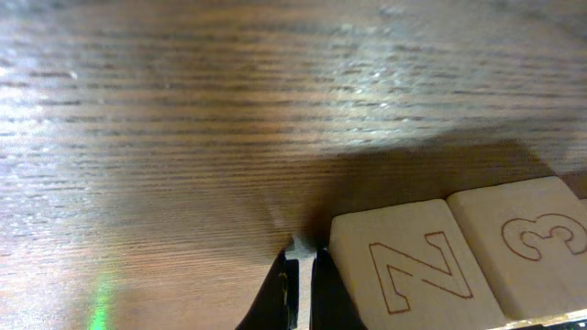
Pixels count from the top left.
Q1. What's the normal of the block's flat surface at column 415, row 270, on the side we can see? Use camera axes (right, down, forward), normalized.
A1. x=0.03, y=-0.66, z=-0.75

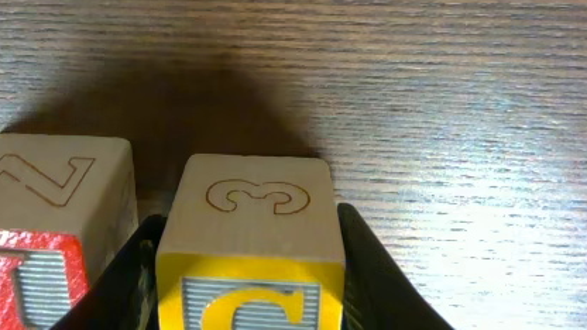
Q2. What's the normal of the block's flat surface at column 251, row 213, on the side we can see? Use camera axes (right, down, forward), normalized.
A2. x=0.07, y=-0.82, z=-0.56

